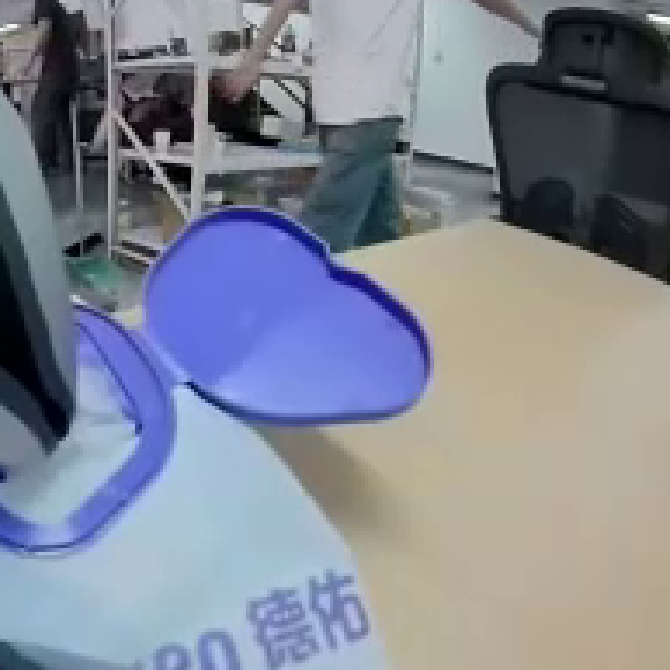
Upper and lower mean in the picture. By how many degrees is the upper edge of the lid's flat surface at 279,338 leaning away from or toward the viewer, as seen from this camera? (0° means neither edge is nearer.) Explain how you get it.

Normal (right, down, forward): x=0.30, y=-0.76, z=-0.58
Result: Away by 51 deg

